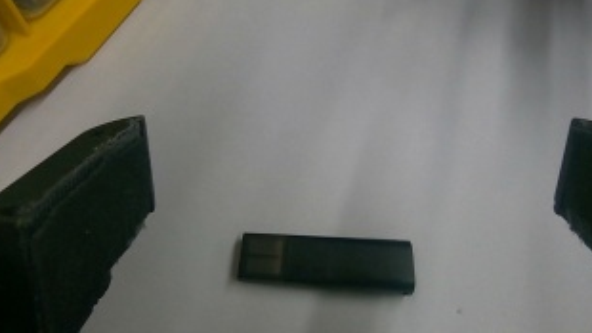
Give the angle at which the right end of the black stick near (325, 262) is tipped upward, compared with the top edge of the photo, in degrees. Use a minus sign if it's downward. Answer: -3
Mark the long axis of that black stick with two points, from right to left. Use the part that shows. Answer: (415, 267) and (237, 256)
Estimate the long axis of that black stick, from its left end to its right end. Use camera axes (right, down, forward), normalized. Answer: [1.00, 0.07, 0.00]
